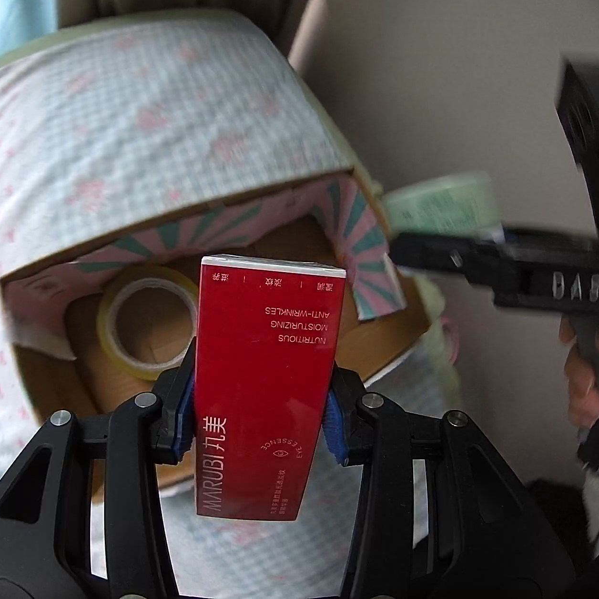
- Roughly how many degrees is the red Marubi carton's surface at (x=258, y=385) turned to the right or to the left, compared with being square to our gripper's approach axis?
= 0 degrees
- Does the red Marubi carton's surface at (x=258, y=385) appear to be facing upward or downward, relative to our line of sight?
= Downward
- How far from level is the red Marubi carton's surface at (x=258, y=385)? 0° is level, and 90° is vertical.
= 23 degrees
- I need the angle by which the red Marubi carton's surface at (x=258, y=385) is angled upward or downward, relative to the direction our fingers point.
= 11 degrees upward
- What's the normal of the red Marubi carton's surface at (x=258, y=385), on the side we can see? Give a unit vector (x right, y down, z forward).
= [0.15, 0.16, -0.98]
